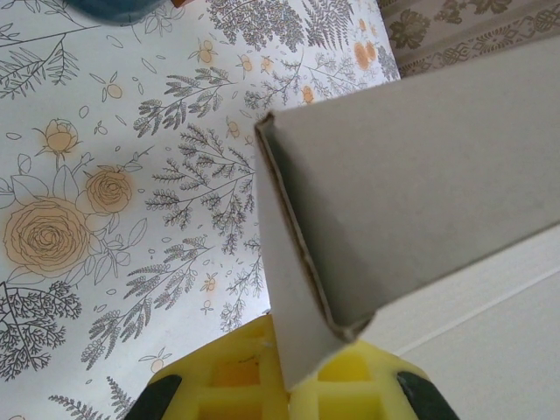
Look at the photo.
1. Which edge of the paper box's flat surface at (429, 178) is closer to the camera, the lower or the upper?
the lower edge
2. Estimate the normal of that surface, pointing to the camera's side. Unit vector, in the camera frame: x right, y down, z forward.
(-0.04, -0.51, -0.86)
